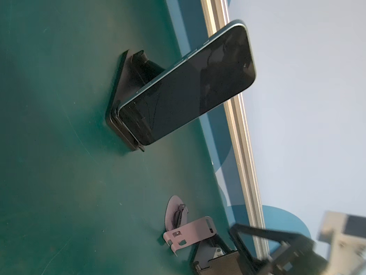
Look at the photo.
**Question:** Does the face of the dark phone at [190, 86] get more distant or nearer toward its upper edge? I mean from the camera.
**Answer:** nearer

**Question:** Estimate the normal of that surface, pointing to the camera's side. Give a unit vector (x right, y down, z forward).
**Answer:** (0.14, 0.66, -0.74)

